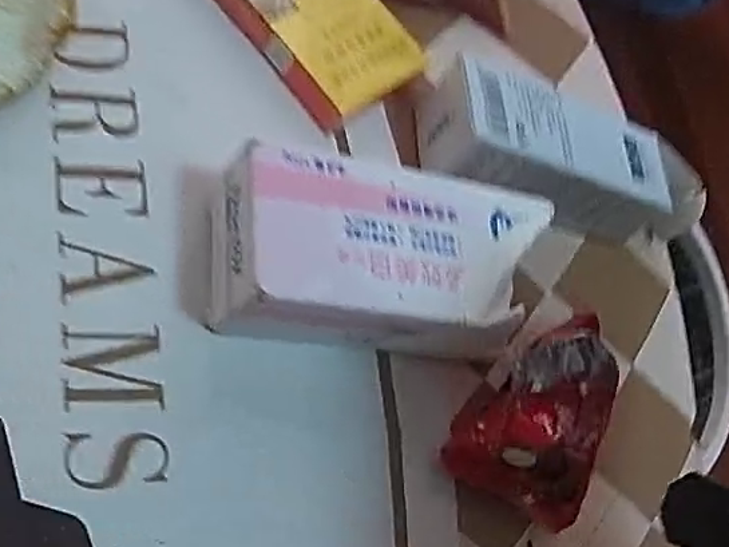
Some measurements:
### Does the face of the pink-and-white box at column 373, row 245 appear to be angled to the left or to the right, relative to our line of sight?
Right

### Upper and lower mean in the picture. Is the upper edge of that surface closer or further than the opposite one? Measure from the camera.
Further

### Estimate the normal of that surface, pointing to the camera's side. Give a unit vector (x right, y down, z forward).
(0.50, -0.33, -0.80)

